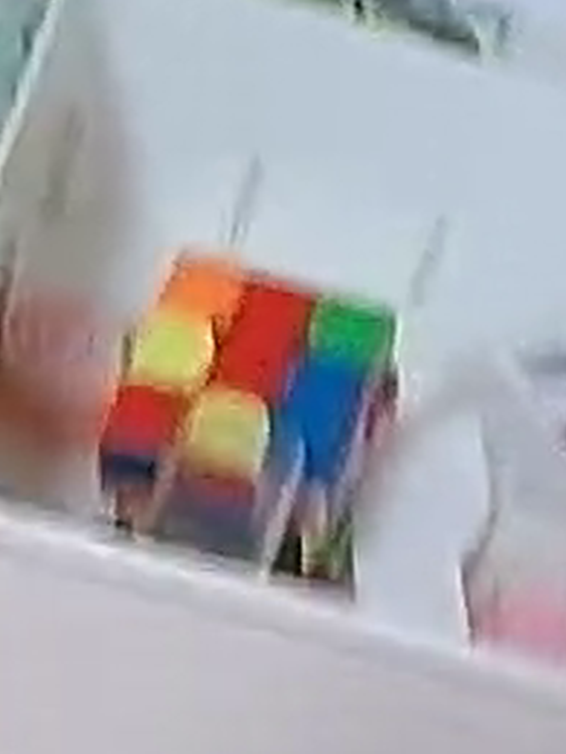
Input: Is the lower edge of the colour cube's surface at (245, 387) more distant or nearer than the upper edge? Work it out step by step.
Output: Normal (right, down, forward): [0.04, -0.57, -0.82]
Result: Nearer
